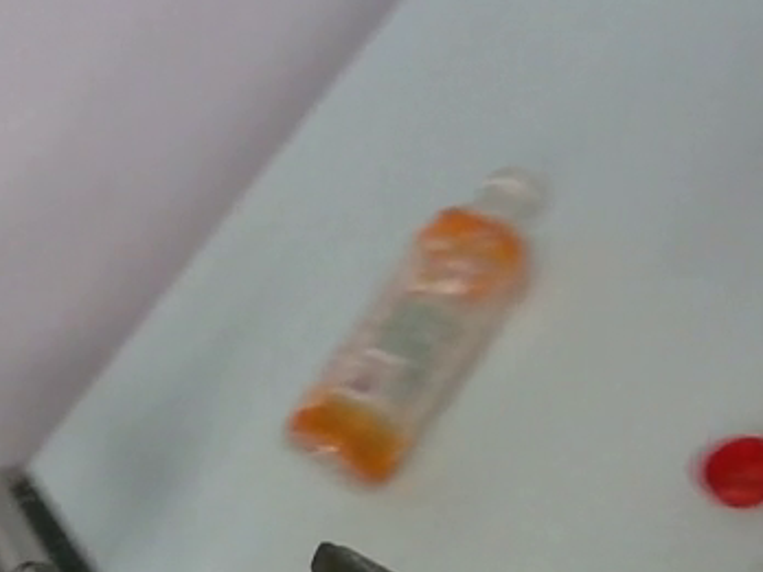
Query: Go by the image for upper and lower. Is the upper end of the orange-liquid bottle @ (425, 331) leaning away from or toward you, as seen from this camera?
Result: away from me
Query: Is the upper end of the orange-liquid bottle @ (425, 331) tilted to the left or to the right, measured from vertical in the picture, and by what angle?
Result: to the right by 34°
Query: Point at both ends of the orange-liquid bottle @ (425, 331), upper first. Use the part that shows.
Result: (529, 175) and (332, 470)
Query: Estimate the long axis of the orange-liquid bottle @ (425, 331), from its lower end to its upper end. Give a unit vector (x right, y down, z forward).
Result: (0.50, -0.79, 0.37)
